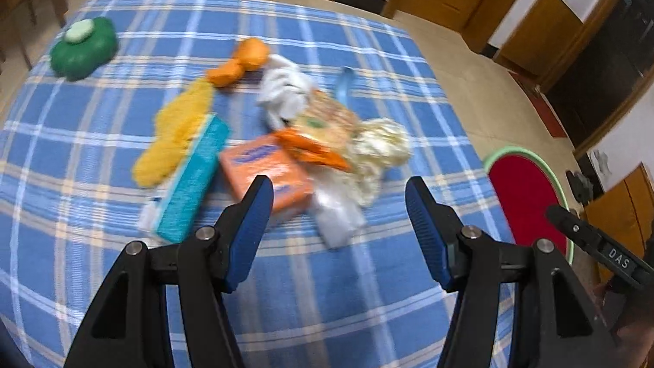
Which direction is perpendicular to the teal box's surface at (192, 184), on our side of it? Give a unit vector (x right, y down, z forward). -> x=0.79, y=-0.14, z=-0.59
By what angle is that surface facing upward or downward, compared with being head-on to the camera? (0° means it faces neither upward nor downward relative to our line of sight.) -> 6° upward
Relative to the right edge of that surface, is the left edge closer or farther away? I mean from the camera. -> closer
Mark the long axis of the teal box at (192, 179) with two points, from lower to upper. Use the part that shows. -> (167, 240) and (221, 119)
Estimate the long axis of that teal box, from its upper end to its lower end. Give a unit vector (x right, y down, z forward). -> x=-0.17, y=0.88, z=-0.44
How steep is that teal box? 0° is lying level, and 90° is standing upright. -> 2°
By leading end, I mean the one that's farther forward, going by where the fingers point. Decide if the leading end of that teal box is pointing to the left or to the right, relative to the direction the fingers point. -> to the right
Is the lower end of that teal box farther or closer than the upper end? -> closer
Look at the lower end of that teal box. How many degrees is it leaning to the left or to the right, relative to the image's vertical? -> 24° to the left
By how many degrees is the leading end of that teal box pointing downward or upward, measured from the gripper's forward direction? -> 32° upward
